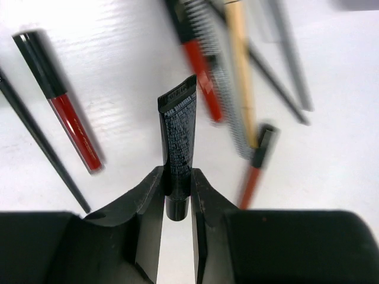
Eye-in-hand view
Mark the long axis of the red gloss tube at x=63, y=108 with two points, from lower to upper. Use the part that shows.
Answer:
x=96, y=171 and x=24, y=32
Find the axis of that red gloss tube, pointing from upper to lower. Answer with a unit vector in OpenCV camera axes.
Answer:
[0.19, 0.83, 0.52]
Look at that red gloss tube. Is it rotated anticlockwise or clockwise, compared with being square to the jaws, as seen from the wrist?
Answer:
Anticlockwise.
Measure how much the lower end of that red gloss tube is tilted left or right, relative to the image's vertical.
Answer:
Right by 28°.
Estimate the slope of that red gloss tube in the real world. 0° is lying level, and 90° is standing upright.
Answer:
1°.
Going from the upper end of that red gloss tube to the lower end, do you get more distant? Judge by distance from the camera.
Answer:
Yes.
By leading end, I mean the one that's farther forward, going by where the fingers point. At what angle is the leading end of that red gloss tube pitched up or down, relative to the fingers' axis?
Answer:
Up by 72°.
